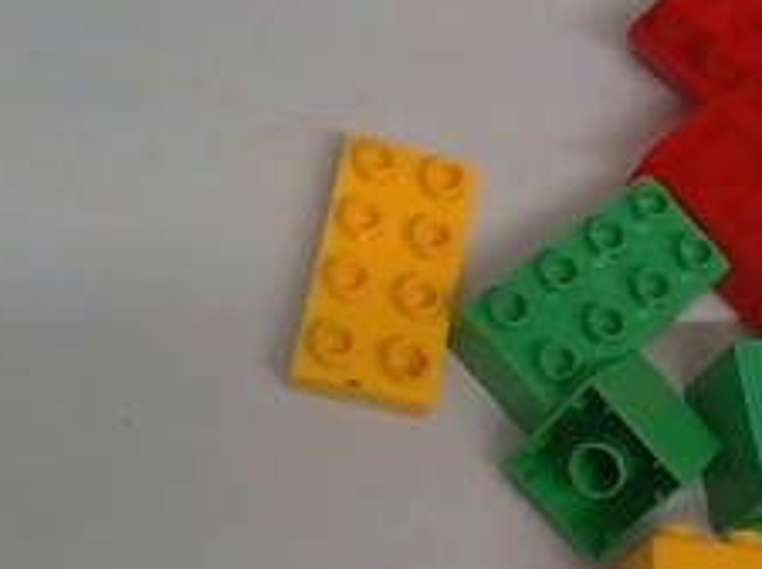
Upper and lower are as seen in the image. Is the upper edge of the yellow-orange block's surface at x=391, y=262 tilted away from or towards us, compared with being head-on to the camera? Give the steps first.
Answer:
Normal (right, down, forward): x=0.17, y=-0.41, z=-0.90
Result: Away.
